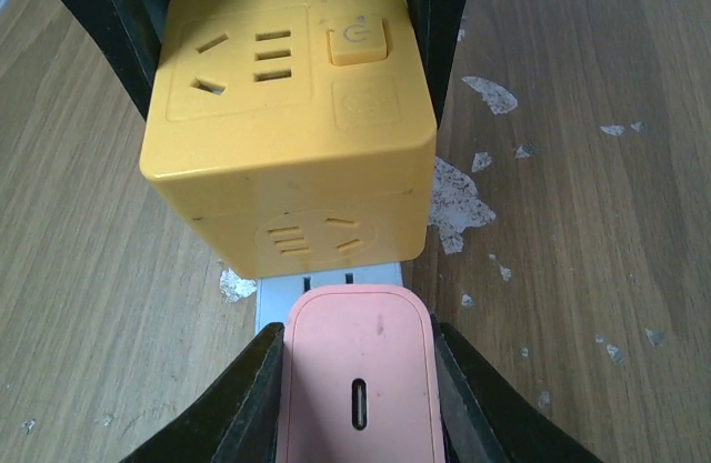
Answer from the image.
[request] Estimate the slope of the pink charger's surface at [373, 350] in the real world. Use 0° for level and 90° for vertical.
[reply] 4 deg
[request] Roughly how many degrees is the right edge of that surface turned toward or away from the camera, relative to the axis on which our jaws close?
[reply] 0 deg
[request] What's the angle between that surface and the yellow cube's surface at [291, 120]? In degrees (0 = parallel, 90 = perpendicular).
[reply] 4 deg
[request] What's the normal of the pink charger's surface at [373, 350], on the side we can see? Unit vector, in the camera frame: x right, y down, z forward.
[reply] x=-0.02, y=-0.38, z=-0.92
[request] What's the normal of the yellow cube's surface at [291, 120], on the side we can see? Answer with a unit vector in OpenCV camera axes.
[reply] x=-0.09, y=-0.39, z=-0.92
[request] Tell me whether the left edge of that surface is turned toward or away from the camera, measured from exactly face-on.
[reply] away from the camera
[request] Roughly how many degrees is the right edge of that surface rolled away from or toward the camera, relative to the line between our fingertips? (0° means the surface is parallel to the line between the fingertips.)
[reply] toward the camera by 4 deg
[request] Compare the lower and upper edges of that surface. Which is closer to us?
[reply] the lower edge
